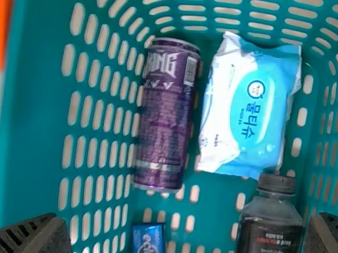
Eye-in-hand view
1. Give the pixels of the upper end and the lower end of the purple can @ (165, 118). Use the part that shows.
(174, 39) and (157, 190)
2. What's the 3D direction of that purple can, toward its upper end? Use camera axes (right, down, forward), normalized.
x=0.13, y=-0.99, z=0.03
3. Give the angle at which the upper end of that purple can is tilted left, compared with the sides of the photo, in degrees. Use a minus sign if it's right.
-6
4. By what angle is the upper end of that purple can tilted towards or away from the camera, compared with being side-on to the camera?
away by 3 degrees
